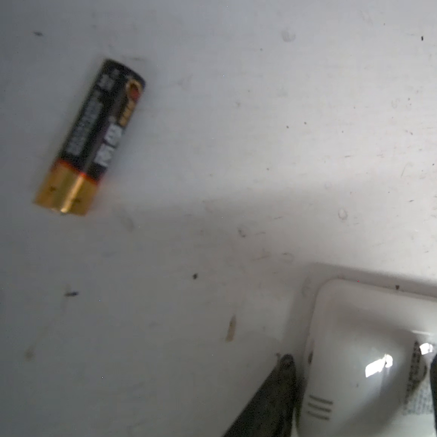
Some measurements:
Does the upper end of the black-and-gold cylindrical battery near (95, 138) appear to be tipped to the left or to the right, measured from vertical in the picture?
Right.

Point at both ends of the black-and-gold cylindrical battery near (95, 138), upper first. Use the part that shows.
(128, 67) and (61, 212)

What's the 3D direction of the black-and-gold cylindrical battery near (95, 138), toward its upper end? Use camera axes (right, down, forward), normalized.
x=0.34, y=-0.94, z=-0.03

